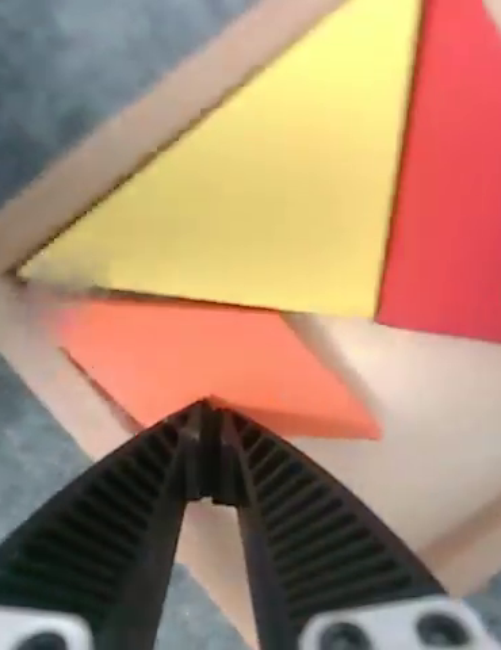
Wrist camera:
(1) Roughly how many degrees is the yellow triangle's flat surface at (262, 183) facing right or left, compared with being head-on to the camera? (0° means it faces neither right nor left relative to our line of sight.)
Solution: Right by 3°
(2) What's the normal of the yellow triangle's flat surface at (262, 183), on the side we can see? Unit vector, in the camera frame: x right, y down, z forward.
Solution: (0.04, 0.16, -0.99)
